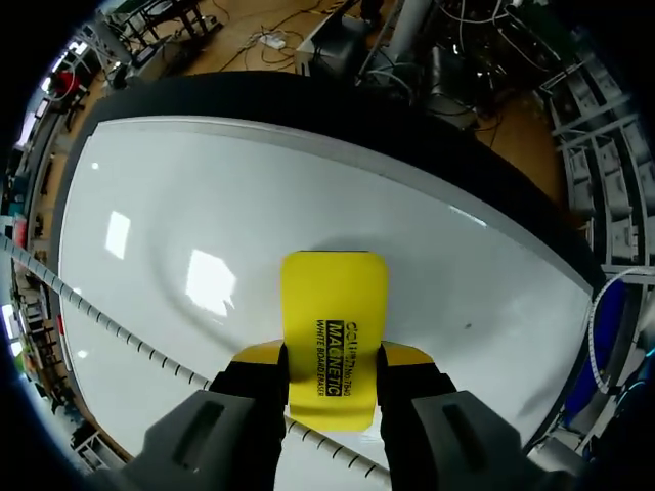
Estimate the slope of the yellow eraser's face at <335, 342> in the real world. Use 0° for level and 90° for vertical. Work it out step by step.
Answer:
Normal (right, down, forward): (0.00, -0.03, -1.00)
Up: (0.02, -0.05, -1.00)
Result: 1°
